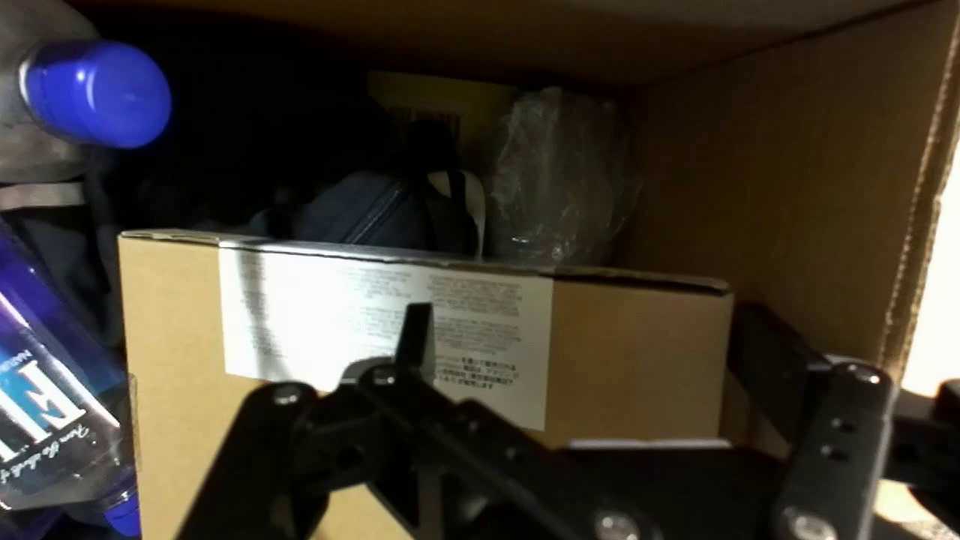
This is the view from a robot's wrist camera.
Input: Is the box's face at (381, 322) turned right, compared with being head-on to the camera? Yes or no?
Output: no
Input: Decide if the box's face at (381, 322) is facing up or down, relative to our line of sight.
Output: down
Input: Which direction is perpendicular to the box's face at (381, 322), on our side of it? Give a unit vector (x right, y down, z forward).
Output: (-0.24, 0.20, -0.95)
